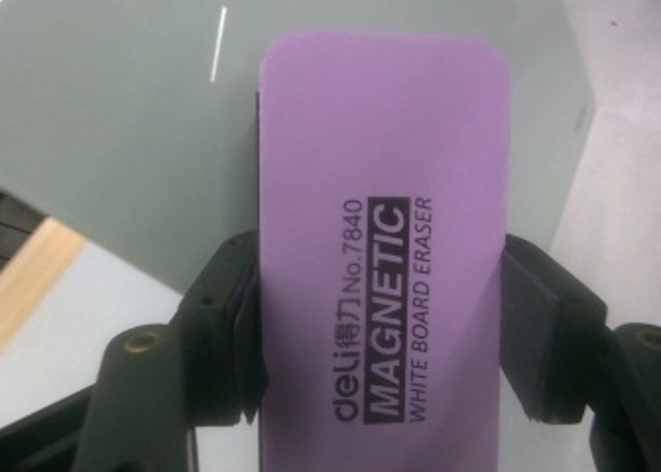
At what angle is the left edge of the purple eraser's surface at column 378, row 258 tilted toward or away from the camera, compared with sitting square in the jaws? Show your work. Normal (right, down, forward): (0.07, 0.00, -1.00)
Line between the fingertips: (1.00, 0.00, -0.01)
Result: toward the camera by 4°
